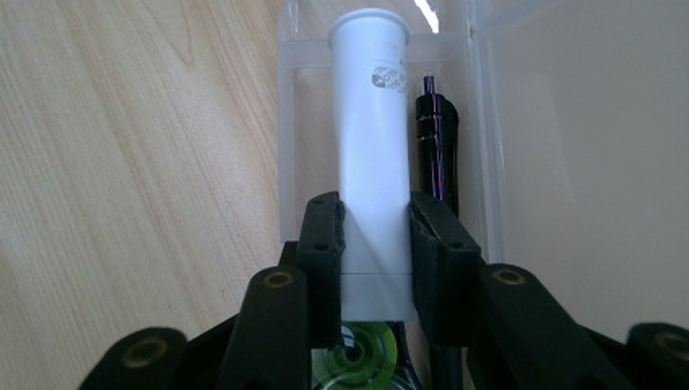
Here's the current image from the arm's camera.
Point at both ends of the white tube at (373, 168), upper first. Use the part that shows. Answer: (367, 8) and (379, 319)
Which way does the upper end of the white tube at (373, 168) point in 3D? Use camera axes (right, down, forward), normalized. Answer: [-0.02, -0.98, 0.17]
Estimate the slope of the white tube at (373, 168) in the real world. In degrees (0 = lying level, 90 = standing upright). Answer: 4°.
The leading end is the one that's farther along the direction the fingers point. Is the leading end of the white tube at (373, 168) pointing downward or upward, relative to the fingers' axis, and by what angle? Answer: 62° upward.
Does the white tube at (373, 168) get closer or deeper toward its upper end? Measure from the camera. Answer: Deeper.
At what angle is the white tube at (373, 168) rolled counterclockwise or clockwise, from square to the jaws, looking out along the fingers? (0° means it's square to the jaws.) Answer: 2° counterclockwise.
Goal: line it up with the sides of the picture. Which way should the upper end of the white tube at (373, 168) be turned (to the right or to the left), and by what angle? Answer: Turn it 2° to the right.
